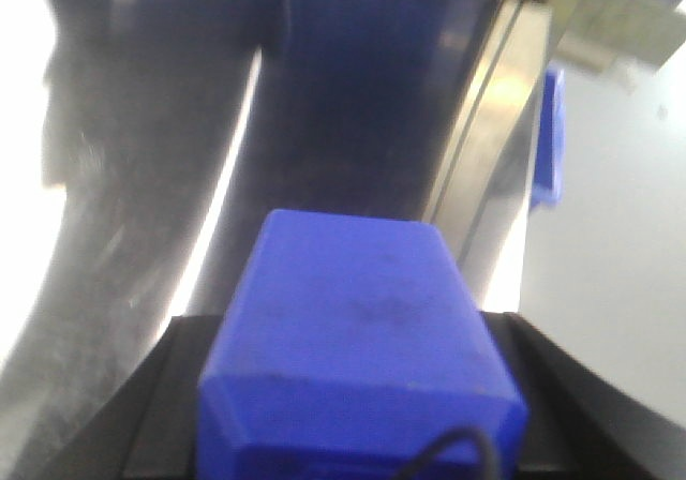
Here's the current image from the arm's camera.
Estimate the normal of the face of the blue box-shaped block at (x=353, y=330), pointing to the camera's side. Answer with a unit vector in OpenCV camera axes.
x=0.05, y=-0.90, z=-0.43
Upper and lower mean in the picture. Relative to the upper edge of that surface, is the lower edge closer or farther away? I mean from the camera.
closer
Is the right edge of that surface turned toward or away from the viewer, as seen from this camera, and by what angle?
away from the viewer by 6°
